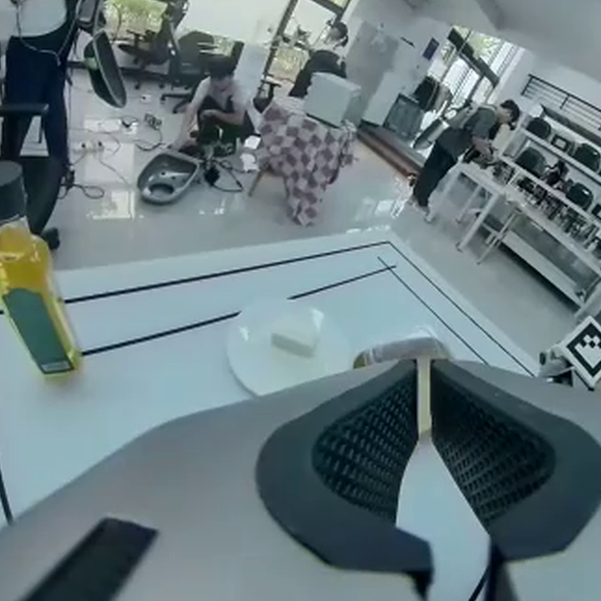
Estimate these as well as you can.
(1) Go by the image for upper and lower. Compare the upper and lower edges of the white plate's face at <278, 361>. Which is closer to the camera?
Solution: lower
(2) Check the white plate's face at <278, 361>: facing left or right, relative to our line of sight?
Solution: right
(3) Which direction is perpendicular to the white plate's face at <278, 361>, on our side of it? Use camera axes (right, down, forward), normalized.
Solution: (0.26, -0.61, -0.75)
